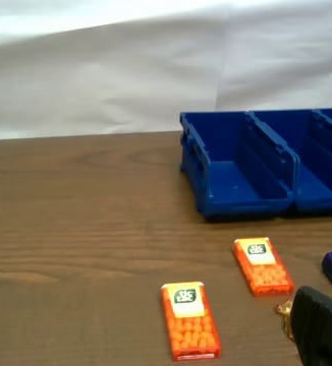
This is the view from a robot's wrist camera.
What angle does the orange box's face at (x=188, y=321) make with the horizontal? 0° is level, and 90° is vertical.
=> 4 degrees
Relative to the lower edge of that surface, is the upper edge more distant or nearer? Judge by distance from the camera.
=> More distant
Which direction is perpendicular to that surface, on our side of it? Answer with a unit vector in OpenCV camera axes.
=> (0.04, -0.82, -0.58)
